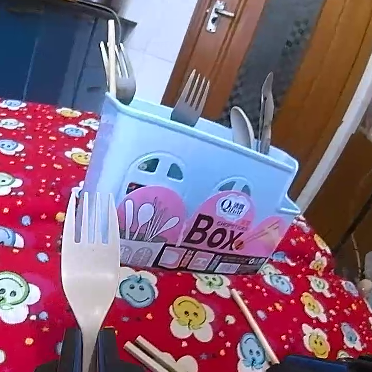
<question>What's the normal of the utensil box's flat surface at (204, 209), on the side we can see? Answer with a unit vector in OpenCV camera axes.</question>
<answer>(0.38, 0.46, -0.80)</answer>
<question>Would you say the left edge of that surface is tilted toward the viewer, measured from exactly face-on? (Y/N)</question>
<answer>Y</answer>
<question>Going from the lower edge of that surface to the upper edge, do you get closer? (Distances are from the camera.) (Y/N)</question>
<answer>Y</answer>
